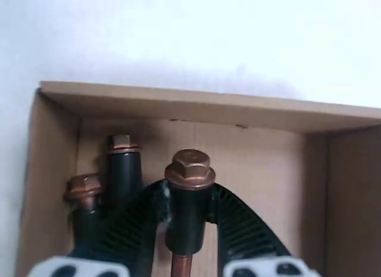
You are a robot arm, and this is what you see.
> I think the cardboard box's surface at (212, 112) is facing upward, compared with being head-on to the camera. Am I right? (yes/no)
No
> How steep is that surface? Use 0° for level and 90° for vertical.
88 deg
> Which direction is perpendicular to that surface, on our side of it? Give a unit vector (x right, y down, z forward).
(-0.06, 0.99, -0.11)
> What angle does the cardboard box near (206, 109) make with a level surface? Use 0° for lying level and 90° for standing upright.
1 deg
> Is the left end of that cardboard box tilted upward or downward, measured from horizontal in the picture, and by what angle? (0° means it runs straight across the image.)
Up by 5 deg
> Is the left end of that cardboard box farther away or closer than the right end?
Closer
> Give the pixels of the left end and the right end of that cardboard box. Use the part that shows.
(39, 95) and (380, 123)
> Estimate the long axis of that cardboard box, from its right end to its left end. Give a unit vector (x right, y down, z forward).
(-0.99, -0.07, -0.09)
